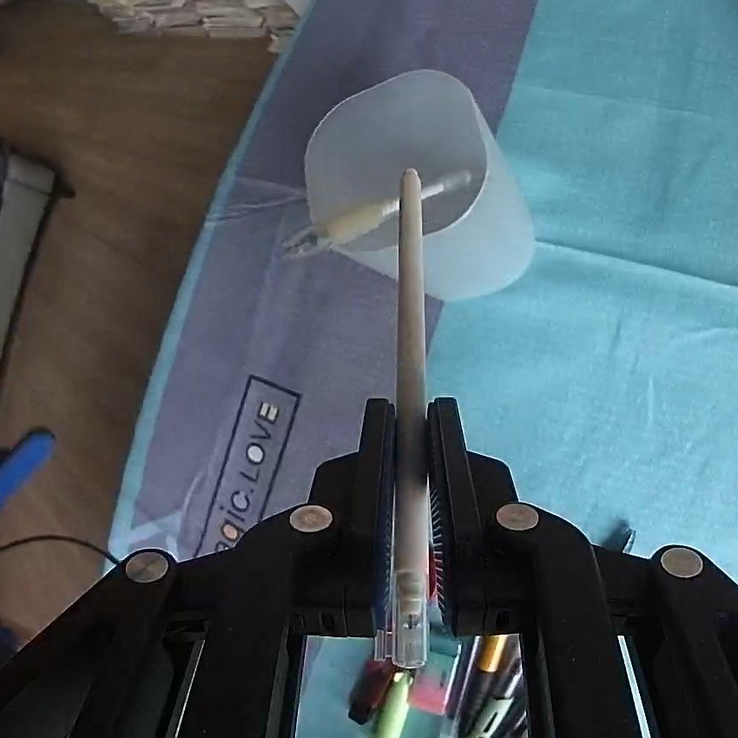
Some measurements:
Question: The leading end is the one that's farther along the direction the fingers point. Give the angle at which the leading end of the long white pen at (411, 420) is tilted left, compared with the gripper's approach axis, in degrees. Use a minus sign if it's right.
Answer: -1

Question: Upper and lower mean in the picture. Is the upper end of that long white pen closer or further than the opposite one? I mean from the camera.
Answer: further

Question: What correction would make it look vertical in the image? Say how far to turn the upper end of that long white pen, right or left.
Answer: 0°

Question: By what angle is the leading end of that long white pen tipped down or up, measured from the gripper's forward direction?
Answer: 28° up

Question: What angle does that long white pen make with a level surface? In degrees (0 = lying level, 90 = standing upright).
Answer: 31°

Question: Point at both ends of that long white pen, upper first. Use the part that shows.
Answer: (412, 169) and (409, 668)

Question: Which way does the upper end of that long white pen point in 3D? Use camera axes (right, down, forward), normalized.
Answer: x=0.06, y=-0.80, z=0.60

